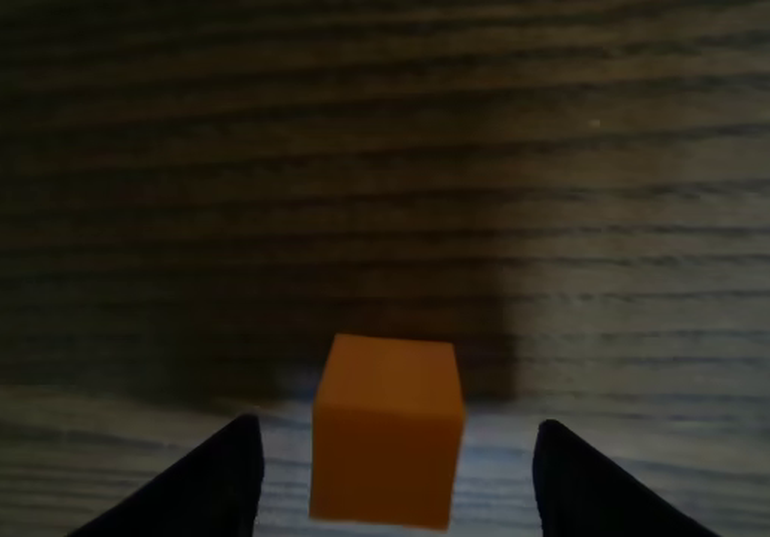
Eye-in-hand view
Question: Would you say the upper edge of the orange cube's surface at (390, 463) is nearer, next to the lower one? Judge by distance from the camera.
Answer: Yes

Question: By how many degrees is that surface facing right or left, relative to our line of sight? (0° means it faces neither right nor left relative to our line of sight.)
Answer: Left by 1 deg

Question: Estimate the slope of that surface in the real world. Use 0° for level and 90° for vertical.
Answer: 5 deg

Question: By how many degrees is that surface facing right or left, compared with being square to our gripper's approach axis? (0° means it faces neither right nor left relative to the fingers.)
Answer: Right by 3 deg

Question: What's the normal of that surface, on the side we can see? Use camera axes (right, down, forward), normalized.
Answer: [-0.03, 0.25, -0.97]

